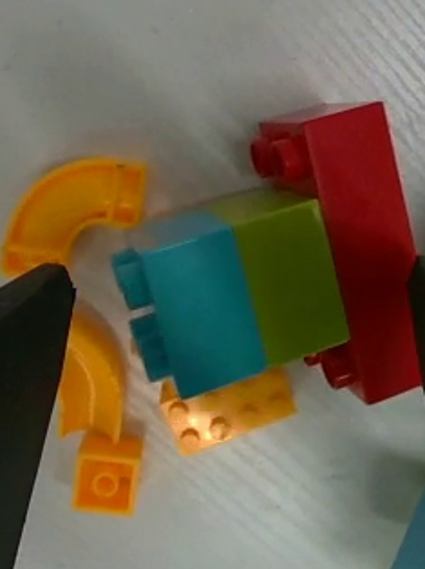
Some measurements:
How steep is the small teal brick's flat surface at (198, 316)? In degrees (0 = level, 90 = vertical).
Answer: 1°
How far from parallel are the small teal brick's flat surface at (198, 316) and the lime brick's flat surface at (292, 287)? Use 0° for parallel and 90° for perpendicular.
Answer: 2°
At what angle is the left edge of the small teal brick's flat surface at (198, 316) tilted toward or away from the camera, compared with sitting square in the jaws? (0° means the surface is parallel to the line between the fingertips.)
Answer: 5° toward the camera
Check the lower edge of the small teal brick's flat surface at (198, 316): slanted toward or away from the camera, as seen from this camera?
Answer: away from the camera
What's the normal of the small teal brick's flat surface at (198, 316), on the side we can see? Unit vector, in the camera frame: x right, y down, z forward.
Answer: [0.01, 0.28, -0.96]
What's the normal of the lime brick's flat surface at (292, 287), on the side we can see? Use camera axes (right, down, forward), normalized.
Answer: [0.04, 0.28, -0.96]
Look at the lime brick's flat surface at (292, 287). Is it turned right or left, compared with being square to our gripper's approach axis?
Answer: right
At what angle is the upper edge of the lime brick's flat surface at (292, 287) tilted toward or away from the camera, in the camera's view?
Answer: 17° toward the camera
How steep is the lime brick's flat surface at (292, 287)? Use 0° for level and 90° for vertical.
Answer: 2°
